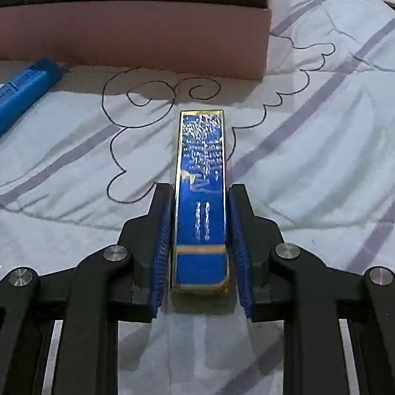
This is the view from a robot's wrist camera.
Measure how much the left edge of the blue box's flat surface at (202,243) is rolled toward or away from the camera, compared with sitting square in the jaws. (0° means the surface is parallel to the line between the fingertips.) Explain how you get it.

Normal (right, down, forward): [0.01, -0.35, -0.94]
Line between the fingertips: [1.00, 0.00, 0.00]
Result: 0 deg

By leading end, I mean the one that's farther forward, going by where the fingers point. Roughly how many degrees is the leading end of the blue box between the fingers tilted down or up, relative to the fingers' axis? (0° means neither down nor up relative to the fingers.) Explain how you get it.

Ends: upper (201,110); lower (200,293)
Axis, lower to upper (right, down, forward): [0.01, -0.89, 0.45]
Fingers: [0.00, -0.50, 0.87]
Result: 33 deg up

